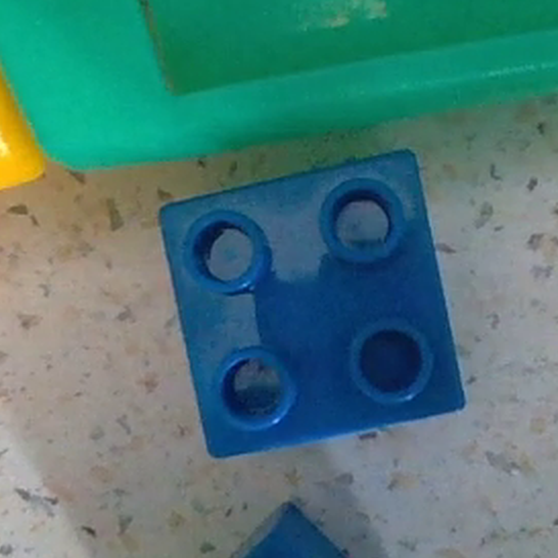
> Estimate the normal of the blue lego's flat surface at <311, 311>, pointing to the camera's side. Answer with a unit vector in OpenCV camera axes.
(-0.11, -0.07, -0.99)
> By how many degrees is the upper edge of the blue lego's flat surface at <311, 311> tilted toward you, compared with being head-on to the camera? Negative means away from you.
-2
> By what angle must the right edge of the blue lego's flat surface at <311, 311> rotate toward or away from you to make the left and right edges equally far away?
Turn it 4° away from me
